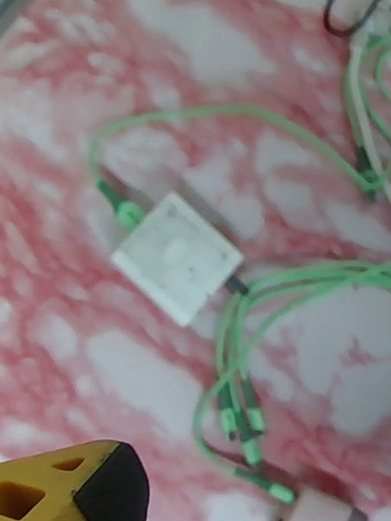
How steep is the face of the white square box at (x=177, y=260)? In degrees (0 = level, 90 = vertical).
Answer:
1 degree.
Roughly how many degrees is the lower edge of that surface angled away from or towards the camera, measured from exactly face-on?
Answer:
8 degrees towards.
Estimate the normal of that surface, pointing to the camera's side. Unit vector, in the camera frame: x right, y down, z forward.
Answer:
x=0.08, y=-0.13, z=-0.99
